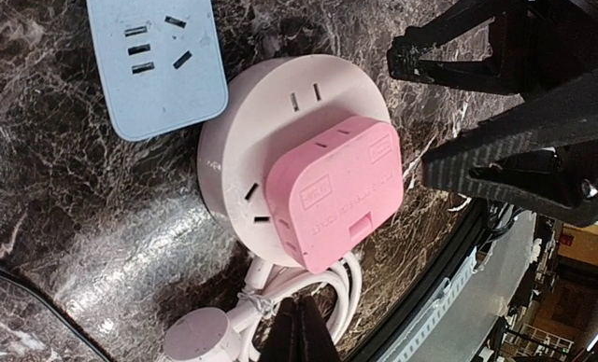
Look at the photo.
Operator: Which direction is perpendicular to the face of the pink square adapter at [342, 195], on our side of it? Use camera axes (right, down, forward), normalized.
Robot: [0.60, 0.27, -0.75]
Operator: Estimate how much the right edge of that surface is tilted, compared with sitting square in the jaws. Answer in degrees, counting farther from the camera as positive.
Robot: 36
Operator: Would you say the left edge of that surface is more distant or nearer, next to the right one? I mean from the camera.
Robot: Nearer.
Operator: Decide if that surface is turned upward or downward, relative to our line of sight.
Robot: Down.
